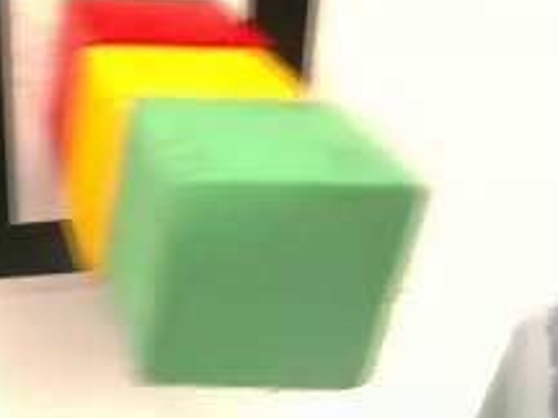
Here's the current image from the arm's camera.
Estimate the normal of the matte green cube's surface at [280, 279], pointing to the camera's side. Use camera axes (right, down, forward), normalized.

[0.27, 0.46, -0.85]

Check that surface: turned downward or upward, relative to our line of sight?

Down

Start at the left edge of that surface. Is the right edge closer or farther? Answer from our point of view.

Farther

